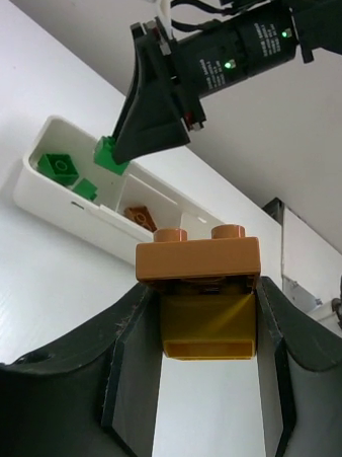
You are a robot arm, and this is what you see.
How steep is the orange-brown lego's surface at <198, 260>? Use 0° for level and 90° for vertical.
49°

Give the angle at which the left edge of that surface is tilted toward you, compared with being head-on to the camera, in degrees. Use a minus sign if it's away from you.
-6

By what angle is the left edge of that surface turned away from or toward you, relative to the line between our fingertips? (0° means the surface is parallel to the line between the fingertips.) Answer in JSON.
{"direction": "away", "degrees": 2}

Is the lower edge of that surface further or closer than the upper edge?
closer

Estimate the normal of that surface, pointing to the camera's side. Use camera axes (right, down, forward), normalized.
x=-0.16, y=-0.33, z=-0.93

